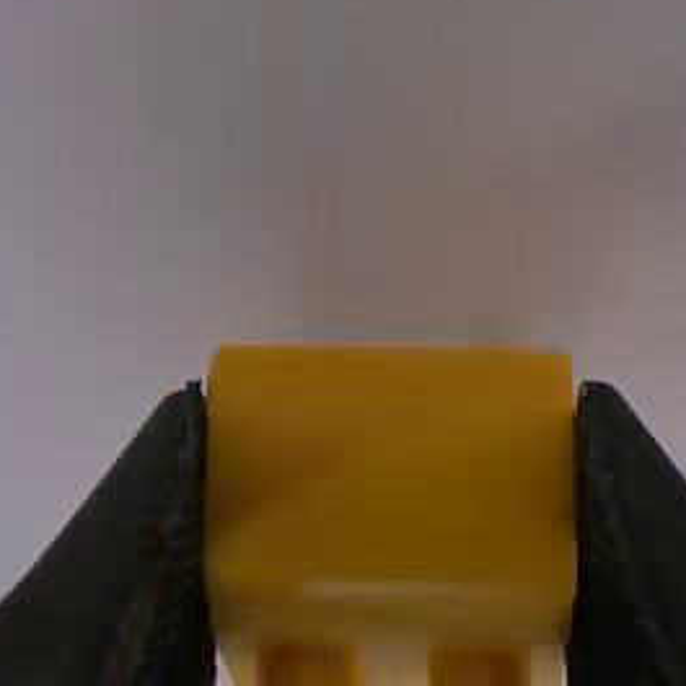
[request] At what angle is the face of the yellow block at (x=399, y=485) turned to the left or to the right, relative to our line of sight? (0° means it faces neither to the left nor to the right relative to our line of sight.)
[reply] 0°
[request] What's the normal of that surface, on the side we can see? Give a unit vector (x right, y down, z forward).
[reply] (-0.05, -0.21, -0.98)
